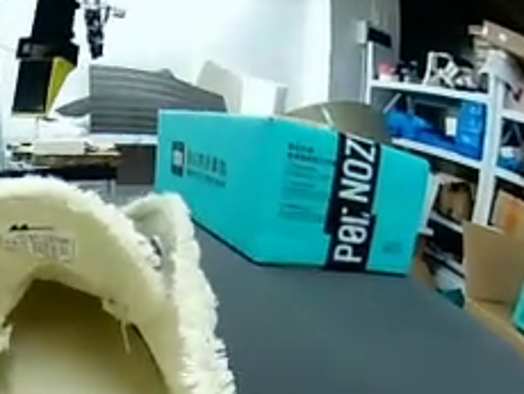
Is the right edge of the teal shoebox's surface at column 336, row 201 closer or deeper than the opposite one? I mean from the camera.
deeper

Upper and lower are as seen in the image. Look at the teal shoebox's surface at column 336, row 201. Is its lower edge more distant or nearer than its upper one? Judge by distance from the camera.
more distant

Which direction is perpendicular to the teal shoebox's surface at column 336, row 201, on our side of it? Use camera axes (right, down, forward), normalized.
x=0.45, y=0.20, z=-0.87

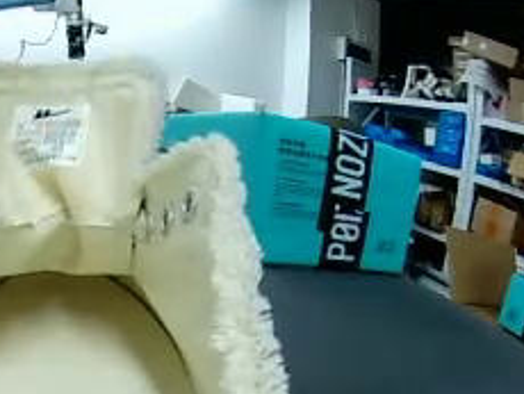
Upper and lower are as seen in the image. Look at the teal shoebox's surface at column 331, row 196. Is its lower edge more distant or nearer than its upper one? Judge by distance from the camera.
more distant

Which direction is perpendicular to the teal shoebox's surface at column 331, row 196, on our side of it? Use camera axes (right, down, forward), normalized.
x=0.51, y=0.16, z=-0.85

